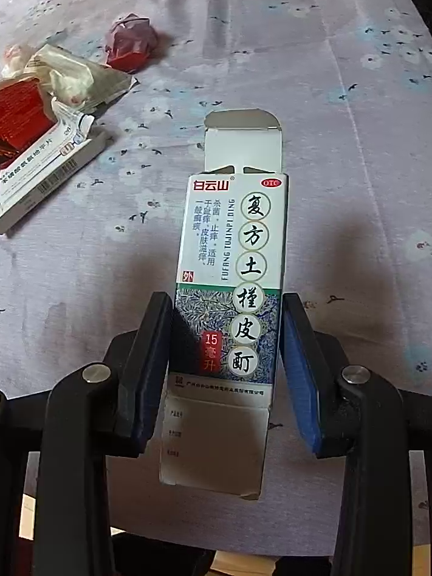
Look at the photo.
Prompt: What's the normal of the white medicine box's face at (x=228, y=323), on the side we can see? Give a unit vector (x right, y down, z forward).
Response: x=-0.23, y=-0.10, z=-0.97

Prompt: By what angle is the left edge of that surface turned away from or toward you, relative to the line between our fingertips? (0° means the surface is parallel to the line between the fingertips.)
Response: 13 degrees away from me

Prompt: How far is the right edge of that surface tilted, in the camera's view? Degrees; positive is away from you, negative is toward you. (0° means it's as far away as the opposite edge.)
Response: -11

